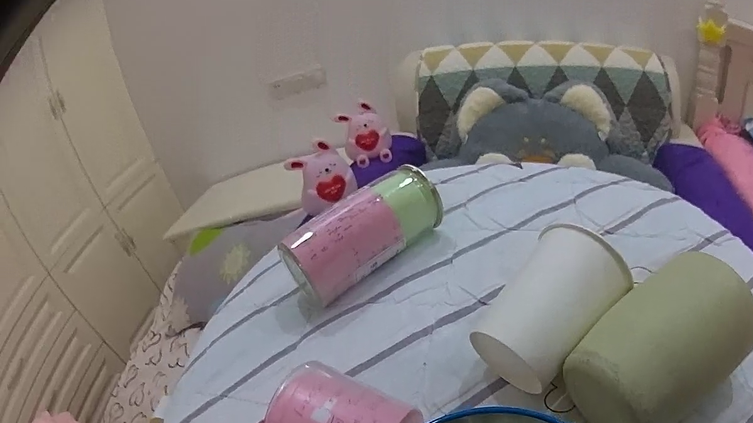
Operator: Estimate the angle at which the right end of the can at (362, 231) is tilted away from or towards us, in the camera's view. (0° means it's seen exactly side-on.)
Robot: 20 deg away.
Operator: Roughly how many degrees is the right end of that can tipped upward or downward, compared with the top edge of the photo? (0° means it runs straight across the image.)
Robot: 34 deg up.
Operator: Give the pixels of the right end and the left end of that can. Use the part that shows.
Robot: (434, 186) and (294, 281)
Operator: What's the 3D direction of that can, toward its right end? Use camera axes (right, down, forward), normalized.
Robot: x=0.78, y=-0.50, z=0.38
